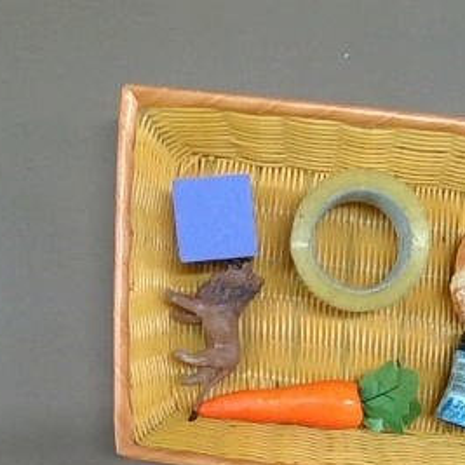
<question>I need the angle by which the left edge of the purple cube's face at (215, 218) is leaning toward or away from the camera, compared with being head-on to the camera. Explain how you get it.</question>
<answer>Normal (right, down, forward): (-0.04, -0.13, -0.99)
Result: Away by 4°</answer>
